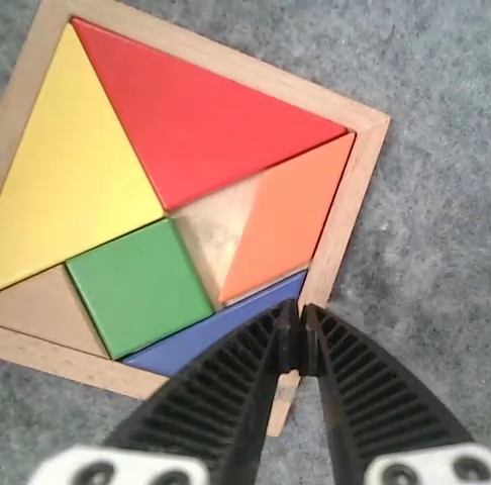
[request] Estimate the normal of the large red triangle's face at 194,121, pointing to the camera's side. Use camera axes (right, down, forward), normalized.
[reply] x=-0.02, y=-0.01, z=-1.00
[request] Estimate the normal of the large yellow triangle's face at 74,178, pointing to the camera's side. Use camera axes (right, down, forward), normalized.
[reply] x=-0.04, y=0.00, z=-1.00
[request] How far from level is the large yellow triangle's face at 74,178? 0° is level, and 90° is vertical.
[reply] 3 degrees.
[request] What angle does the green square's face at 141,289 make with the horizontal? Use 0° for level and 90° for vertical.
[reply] 3 degrees.
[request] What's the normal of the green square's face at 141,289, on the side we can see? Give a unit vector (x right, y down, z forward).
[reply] x=-0.04, y=0.01, z=-1.00
